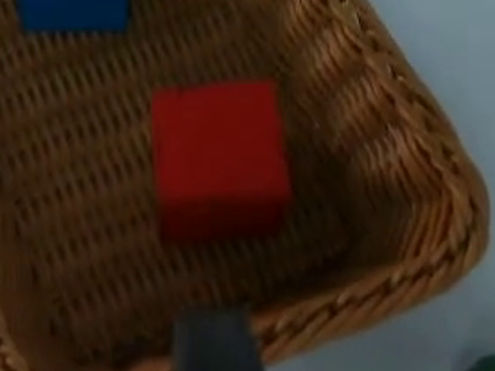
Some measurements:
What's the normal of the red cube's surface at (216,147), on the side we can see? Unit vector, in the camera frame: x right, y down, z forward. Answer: x=0.10, y=-0.38, z=-0.92
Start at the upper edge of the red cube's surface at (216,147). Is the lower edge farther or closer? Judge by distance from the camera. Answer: Closer.
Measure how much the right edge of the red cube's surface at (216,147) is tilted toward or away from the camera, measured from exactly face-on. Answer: Away by 4 degrees.
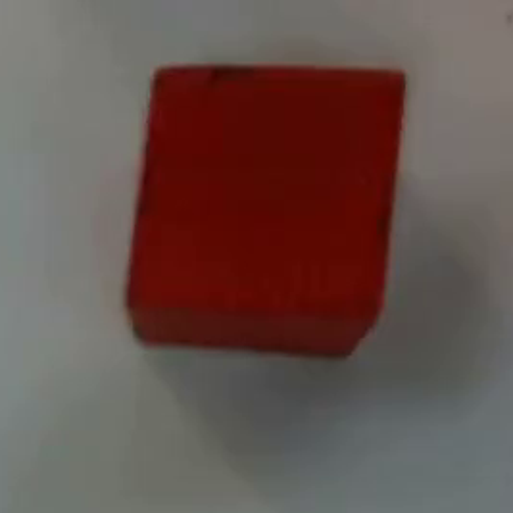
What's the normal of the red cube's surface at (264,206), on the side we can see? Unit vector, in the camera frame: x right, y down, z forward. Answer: x=0.04, y=-0.23, z=-0.97
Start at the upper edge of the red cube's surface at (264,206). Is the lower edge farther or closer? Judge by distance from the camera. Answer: Closer.
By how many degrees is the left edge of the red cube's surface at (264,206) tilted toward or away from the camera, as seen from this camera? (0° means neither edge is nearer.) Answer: Toward by 2 degrees.
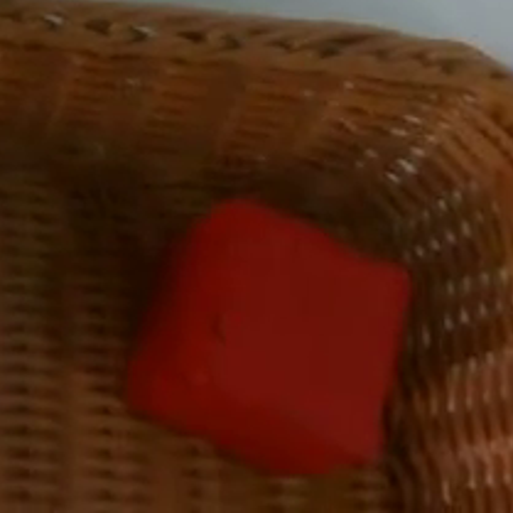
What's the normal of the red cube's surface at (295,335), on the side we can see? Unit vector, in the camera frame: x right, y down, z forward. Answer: x=0.42, y=-0.24, z=-0.87
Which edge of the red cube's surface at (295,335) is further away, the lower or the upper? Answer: Upper.
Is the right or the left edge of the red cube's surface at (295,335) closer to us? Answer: Left.
